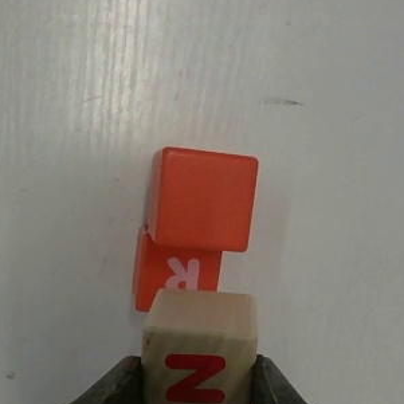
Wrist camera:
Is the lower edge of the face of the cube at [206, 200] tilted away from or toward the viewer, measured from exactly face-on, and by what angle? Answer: Away from the viewer by 1°
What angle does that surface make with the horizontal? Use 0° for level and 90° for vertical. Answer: 2°
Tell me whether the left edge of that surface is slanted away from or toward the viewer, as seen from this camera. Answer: Toward the viewer
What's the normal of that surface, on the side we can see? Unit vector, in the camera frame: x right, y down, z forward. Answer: (0.17, 0.03, -0.99)
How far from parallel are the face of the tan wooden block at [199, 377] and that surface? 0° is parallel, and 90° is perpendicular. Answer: 11°
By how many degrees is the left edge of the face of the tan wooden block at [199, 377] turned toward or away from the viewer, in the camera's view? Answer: 0°
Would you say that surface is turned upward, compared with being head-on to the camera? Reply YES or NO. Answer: NO
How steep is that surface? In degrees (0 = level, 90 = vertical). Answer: 10°
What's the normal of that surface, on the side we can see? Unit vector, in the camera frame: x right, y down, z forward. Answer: (0.00, 0.11, -0.99)
